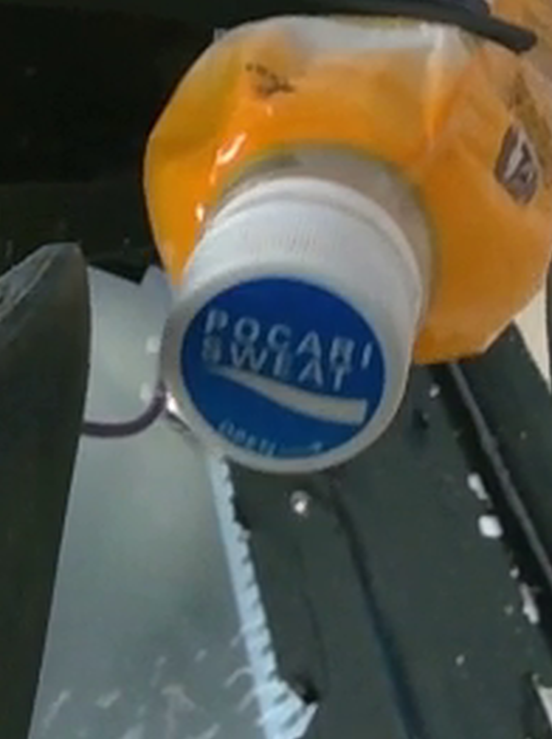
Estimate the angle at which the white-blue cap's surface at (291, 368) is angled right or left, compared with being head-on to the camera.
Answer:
left by 8 degrees
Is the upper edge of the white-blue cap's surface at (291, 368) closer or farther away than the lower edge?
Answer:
closer
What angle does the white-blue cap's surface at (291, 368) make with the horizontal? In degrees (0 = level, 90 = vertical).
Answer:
64 degrees
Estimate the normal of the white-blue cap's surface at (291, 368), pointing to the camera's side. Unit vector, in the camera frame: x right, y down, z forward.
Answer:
x=-0.14, y=0.44, z=-0.89
